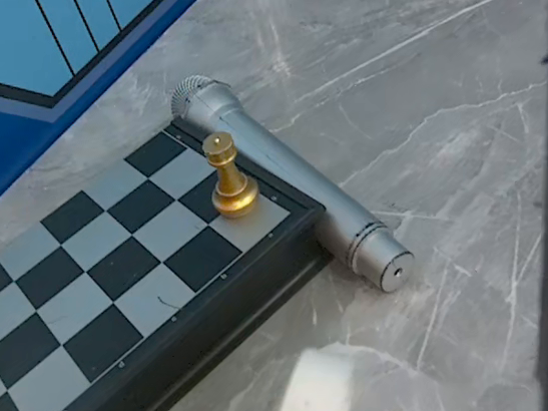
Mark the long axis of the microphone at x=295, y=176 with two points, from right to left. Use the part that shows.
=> x=407, y=277 and x=184, y=77
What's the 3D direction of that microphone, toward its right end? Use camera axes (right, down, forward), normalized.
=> [0.57, 0.52, -0.64]
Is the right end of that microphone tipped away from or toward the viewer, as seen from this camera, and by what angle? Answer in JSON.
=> {"direction": "toward", "degrees": 42}
